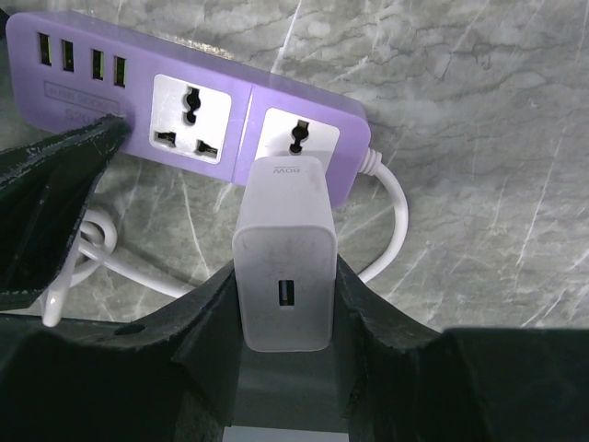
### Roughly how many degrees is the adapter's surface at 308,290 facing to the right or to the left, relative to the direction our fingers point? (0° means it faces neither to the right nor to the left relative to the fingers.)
1 degree right

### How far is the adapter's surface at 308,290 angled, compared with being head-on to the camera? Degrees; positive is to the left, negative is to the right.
-2

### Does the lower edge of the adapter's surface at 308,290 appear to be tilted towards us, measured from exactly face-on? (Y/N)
N

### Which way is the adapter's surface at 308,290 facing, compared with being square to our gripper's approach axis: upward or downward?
up

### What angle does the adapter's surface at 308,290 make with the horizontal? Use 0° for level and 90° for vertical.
4 degrees

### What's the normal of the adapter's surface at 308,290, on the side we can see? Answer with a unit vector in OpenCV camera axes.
x=0.00, y=0.49, z=-0.87

